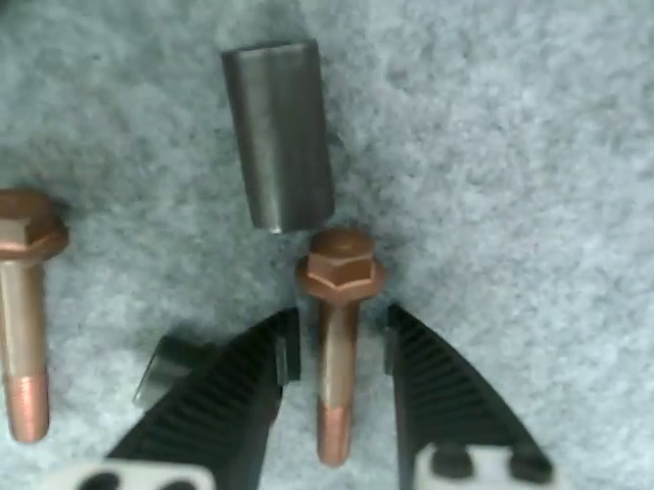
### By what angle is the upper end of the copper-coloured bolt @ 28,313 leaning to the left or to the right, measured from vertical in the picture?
Right by 2 deg.

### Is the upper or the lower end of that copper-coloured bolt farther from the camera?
Lower.

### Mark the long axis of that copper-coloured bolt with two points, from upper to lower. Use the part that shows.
33,190 and 24,443

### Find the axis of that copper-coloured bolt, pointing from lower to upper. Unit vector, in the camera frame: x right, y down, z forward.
x=0.34, y=-0.81, z=-0.48

